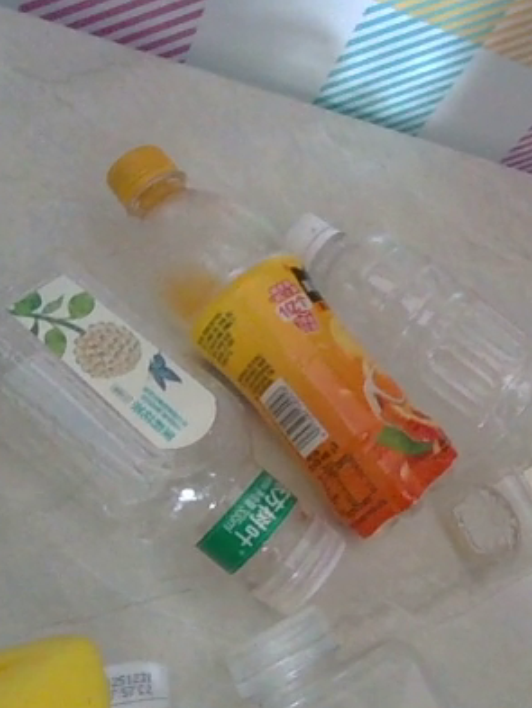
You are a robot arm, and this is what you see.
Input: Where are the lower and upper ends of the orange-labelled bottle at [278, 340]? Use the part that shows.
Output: [414, 502] and [124, 155]
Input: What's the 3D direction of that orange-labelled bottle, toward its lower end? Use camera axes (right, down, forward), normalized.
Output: [0.61, 0.75, -0.24]
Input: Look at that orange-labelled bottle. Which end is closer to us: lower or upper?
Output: lower
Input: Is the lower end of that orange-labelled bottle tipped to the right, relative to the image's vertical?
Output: yes
